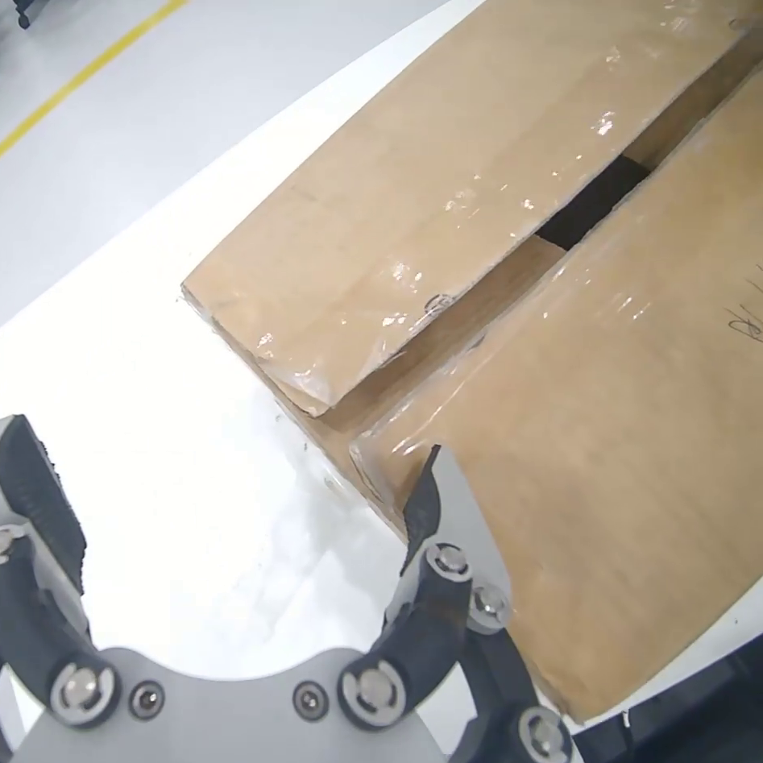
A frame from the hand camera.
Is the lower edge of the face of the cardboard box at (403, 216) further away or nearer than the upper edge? Nearer
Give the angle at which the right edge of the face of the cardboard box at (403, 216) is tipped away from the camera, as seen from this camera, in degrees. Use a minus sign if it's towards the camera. -2
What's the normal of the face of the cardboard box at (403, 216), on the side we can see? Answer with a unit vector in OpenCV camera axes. (-0.02, -0.32, -0.95)
